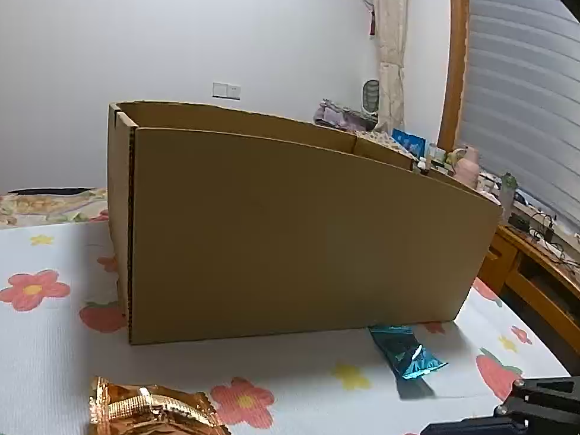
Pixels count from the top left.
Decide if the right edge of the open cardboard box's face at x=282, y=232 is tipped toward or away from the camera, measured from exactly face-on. Away
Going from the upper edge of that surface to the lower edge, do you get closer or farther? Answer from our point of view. Farther
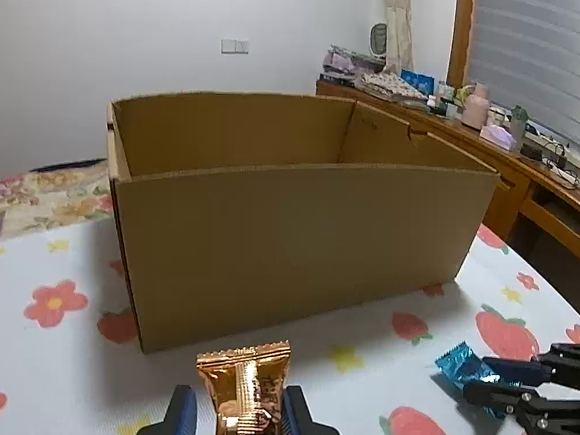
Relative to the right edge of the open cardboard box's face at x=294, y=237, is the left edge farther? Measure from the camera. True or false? False
